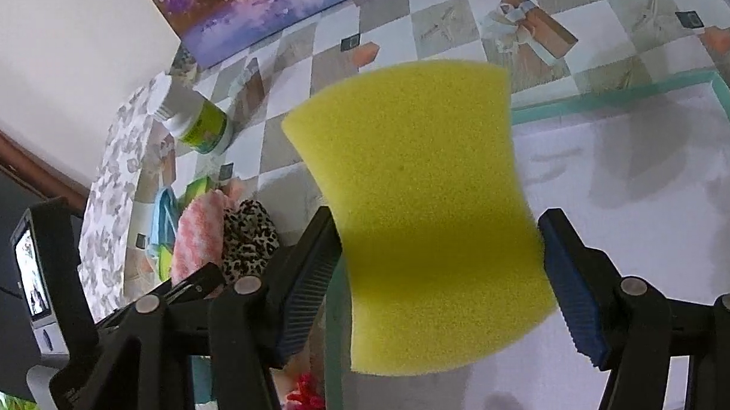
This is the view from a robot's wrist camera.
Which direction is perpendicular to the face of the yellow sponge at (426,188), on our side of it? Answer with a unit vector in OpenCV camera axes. [-0.06, -0.01, -1.00]
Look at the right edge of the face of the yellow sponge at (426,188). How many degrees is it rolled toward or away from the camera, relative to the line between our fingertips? away by 7 deg
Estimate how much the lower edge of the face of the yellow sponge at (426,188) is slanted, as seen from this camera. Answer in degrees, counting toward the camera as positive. 3
